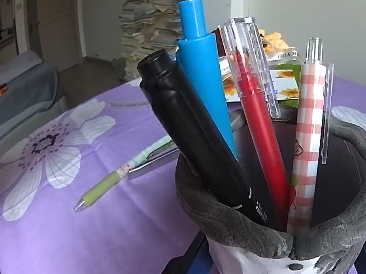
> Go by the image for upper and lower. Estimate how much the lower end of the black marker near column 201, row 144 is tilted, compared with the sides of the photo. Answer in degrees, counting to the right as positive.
34
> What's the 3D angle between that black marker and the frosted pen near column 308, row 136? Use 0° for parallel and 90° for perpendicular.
39°.
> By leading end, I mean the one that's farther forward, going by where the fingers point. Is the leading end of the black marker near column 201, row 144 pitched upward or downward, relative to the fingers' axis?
Down.
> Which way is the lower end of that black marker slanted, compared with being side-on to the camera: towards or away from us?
Away.
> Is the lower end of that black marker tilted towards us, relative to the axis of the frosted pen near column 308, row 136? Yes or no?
No.
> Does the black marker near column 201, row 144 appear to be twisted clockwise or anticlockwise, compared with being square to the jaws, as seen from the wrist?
Anticlockwise.
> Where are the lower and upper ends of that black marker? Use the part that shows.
column 262, row 229 and column 147, row 56
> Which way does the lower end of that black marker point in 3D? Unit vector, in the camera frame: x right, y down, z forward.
x=0.56, y=0.80, z=0.22
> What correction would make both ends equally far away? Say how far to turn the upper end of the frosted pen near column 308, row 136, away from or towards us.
Turn it 1° away from us.
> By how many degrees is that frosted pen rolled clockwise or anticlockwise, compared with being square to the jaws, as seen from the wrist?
5° clockwise.
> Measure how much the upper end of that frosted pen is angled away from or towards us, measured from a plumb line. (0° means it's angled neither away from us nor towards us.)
31° away.
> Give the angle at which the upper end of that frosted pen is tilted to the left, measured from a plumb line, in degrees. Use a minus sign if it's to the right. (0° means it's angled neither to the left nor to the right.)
5
